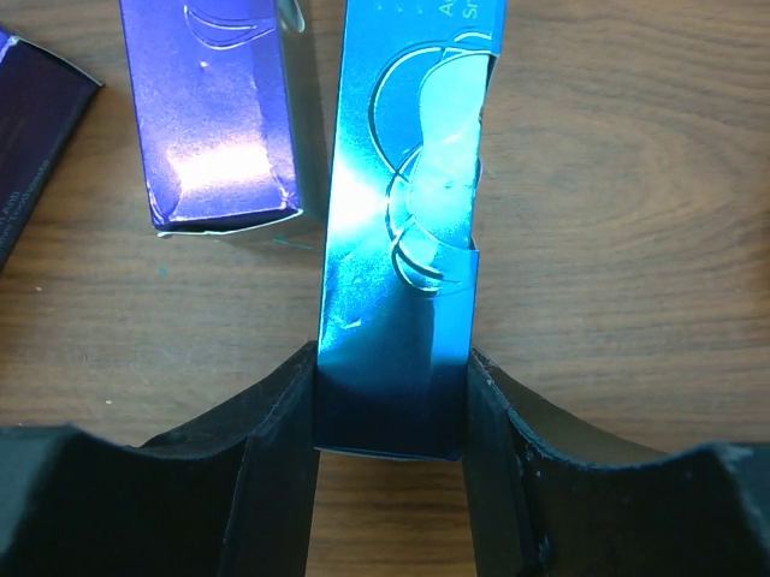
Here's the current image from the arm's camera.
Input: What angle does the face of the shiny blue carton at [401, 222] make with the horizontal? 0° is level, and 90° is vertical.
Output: 4 degrees
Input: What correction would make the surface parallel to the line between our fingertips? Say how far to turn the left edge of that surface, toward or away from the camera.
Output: Turn it toward the camera by 2 degrees
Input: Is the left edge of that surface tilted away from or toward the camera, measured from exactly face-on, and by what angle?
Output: Away by 1 degree
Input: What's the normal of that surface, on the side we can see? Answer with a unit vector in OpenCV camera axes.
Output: (-0.06, -0.02, -1.00)
